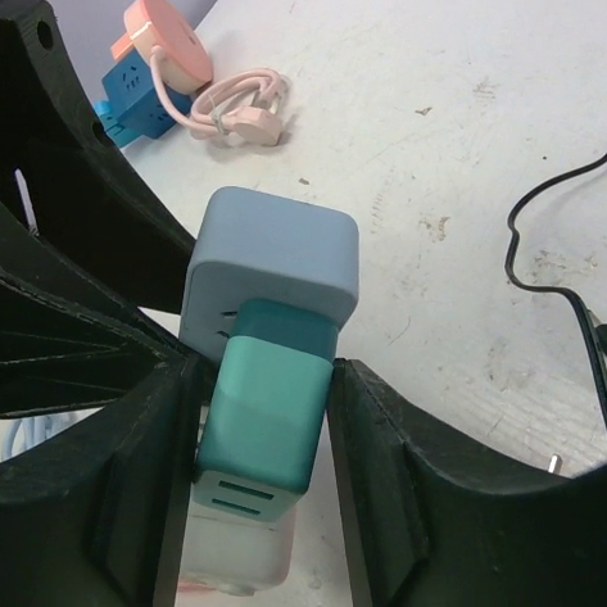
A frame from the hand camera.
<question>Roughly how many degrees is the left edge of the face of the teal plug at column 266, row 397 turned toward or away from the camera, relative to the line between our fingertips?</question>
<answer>7° toward</answer>
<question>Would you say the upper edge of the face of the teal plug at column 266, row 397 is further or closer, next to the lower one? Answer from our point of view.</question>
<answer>Further</answer>
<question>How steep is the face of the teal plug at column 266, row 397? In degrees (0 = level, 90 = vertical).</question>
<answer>45°</answer>
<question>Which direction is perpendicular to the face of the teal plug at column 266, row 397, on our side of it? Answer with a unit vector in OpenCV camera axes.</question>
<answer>[0.17, -0.46, -0.87]</answer>
